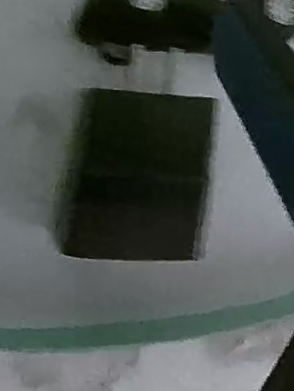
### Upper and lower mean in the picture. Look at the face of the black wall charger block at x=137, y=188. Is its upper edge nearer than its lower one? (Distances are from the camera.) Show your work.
Normal (right, down, forward): (0.24, 0.18, -0.95)
Result: Yep

